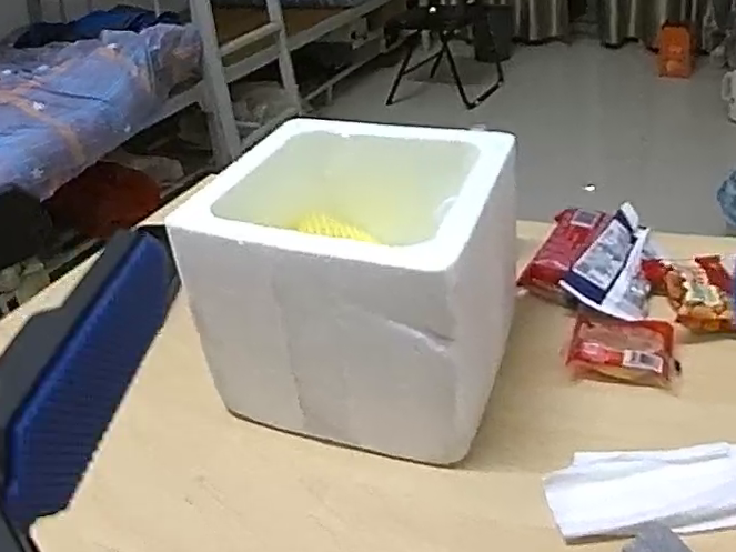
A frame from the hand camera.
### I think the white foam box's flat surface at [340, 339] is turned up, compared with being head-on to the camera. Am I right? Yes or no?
No.

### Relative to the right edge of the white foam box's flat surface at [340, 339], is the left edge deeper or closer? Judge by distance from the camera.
Deeper.

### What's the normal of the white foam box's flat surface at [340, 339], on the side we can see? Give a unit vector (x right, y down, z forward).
x=-0.36, y=0.56, z=-0.75

